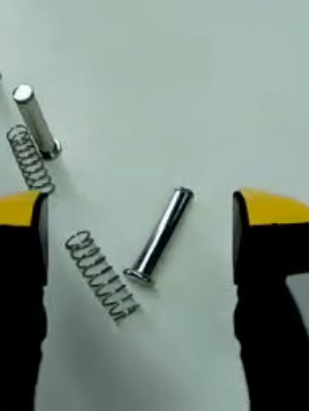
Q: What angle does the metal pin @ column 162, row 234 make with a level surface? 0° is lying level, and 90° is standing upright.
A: 4 degrees.
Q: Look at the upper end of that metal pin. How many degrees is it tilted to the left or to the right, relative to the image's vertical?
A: To the right by 28 degrees.
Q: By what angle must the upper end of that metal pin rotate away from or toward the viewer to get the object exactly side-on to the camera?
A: Turn it toward the viewer by 20 degrees.
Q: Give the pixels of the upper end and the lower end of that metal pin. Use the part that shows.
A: column 185, row 188 and column 136, row 280
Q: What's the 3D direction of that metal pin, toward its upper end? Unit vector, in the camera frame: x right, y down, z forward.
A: x=0.43, y=-0.81, z=0.40
